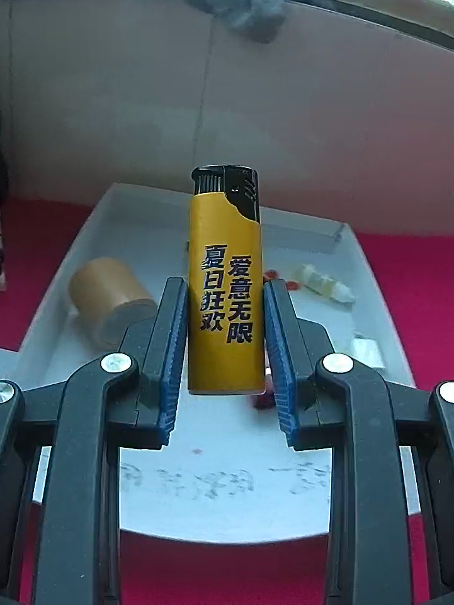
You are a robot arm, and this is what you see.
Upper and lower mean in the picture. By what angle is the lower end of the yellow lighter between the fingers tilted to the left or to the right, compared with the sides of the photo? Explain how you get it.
Ends: lower (231,395); upper (221,164)
Result: Right by 2 degrees.

